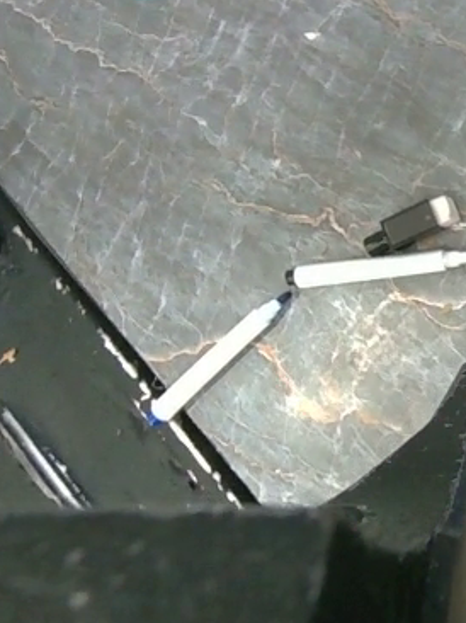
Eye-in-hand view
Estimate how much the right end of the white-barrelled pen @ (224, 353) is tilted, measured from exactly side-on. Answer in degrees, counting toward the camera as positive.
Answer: 27
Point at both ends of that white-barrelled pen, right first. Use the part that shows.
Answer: (293, 290) and (150, 421)
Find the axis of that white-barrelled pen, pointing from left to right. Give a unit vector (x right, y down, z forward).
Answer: [0.65, -0.64, -0.41]
